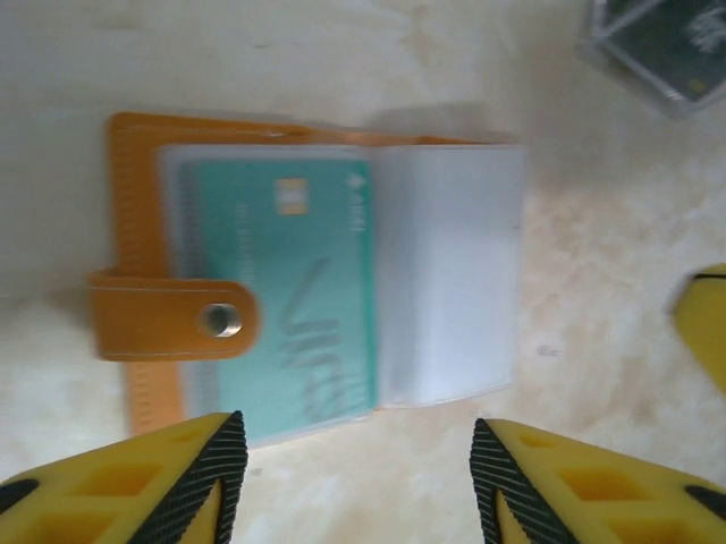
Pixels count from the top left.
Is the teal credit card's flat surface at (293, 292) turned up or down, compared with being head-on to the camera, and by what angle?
Down by 10°.
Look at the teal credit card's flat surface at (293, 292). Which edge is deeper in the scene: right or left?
Right.
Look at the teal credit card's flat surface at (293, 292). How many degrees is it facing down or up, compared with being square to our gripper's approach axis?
Up by 17°.
